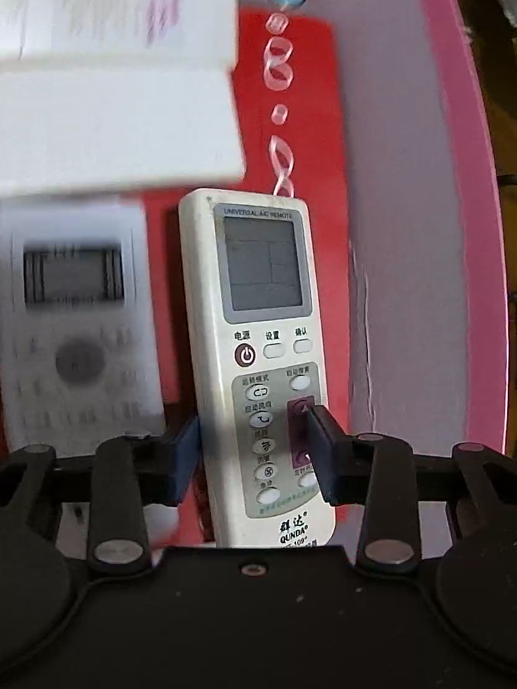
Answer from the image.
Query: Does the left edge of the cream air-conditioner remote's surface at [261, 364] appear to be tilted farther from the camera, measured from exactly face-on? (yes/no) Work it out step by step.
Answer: Normal (right, down, forward): (0.53, 0.01, -0.85)
Result: no
